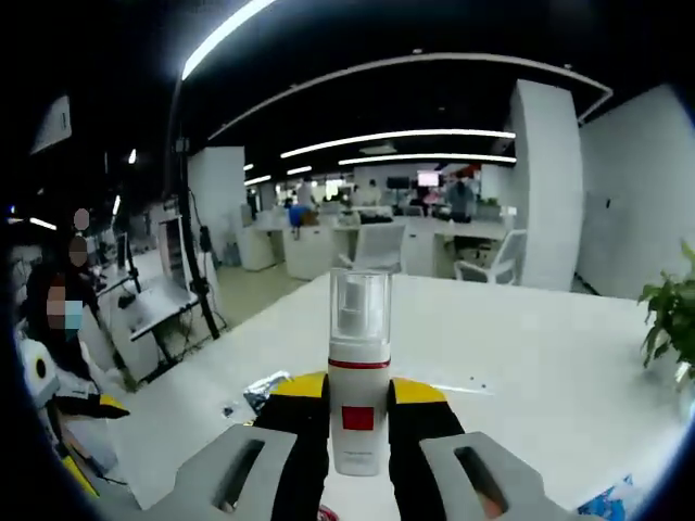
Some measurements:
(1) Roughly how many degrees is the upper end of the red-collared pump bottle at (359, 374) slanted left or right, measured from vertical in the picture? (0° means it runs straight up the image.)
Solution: 1° right
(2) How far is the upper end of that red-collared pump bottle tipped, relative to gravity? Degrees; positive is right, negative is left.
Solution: 6
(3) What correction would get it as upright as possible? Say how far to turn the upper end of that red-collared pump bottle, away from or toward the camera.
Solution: Turn it 19° toward the camera
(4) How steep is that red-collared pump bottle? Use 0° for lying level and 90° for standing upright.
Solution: 70°
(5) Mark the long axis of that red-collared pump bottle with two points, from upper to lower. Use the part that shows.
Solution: (361, 270) and (356, 475)
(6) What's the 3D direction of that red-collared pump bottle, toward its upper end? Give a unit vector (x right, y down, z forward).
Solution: [0.03, -1.00, 0.04]
